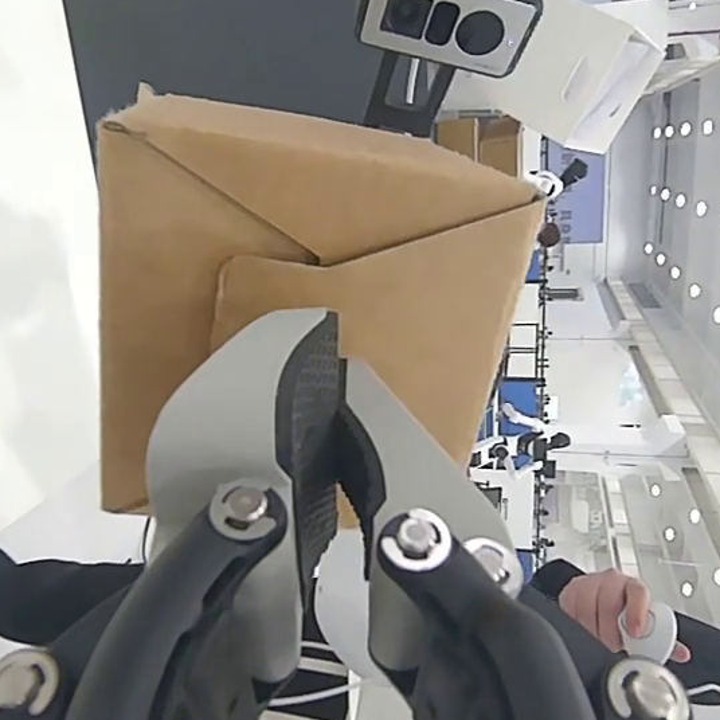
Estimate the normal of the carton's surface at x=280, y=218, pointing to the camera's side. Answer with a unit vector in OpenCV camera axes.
[0.14, 0.38, -0.92]
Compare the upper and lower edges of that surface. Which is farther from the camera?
Lower
